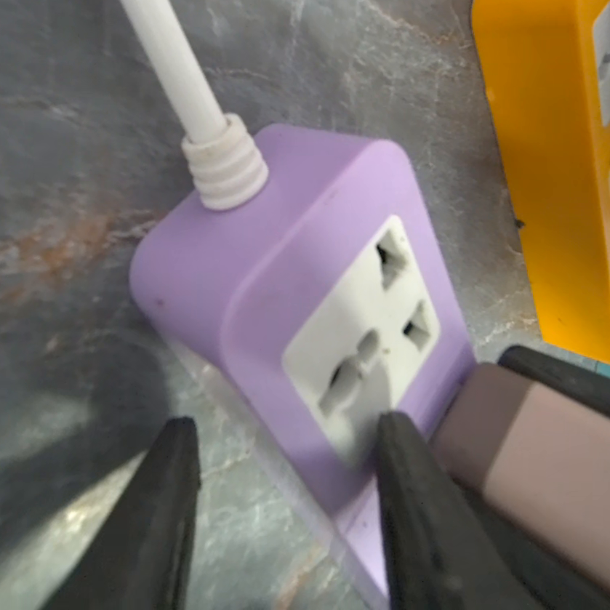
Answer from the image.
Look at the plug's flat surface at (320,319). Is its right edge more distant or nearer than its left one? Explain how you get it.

Normal (right, down, forward): [0.66, 0.30, -0.68]
Result: More distant.

